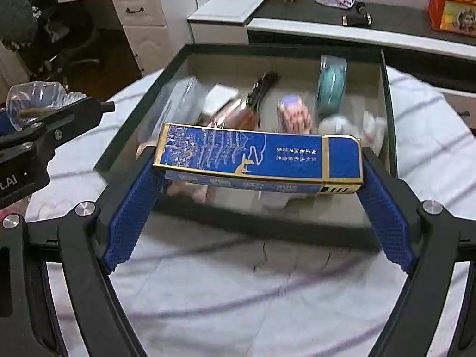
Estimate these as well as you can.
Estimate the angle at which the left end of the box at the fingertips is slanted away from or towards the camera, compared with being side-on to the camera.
Away by 3 deg
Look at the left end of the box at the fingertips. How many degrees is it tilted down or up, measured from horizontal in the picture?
Up by 3 deg
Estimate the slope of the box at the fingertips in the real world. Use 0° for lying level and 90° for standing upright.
6 deg
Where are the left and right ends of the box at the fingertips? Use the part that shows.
155,152 and 363,164
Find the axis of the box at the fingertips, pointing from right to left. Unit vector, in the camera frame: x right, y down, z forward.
x=-0.99, y=-0.08, z=0.12
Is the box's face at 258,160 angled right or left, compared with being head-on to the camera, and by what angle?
Left by 2 deg
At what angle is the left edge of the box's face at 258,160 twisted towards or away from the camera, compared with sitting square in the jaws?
Away by 2 deg
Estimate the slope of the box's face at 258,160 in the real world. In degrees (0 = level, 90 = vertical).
20 deg
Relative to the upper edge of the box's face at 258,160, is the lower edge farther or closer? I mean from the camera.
Closer
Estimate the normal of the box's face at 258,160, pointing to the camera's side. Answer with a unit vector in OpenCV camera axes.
x=-0.09, y=-0.21, z=-0.97
